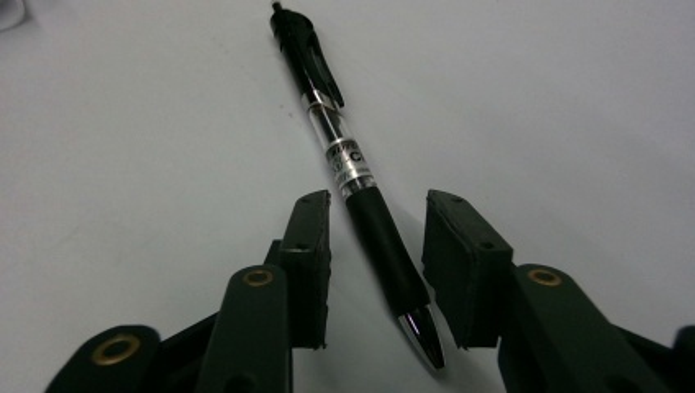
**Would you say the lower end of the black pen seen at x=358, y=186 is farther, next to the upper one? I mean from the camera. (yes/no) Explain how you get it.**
Ends: lower x=435, y=370; upper x=279, y=0
Axis, upper to lower (right, down, forward): (0.35, 0.87, -0.34)
Result: No.

